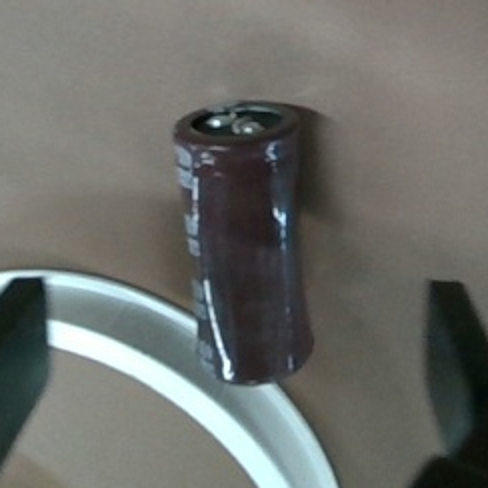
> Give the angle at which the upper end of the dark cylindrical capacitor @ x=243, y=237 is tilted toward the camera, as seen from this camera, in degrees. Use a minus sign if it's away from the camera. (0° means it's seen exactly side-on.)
24
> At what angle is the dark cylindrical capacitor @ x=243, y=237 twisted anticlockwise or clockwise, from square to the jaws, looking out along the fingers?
3° anticlockwise
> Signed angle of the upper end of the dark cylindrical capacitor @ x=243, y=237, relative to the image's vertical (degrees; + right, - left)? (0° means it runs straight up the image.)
-5
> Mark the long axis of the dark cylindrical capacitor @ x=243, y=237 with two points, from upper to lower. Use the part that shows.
x=232, y=102 and x=256, y=383
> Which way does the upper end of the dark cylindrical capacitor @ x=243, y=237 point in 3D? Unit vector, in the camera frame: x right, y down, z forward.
(-0.09, -0.91, -0.40)
